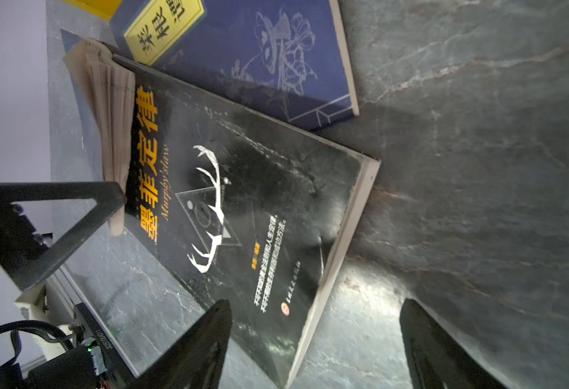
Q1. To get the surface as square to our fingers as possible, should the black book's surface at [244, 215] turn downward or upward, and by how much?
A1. Turn it downward by 16 degrees

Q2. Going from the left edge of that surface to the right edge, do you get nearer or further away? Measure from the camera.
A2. Nearer

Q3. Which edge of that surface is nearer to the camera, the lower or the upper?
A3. The upper edge

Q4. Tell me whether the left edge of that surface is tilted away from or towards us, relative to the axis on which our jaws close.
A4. Away from us

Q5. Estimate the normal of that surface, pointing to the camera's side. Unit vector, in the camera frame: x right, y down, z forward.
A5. [-0.60, 0.19, -0.77]

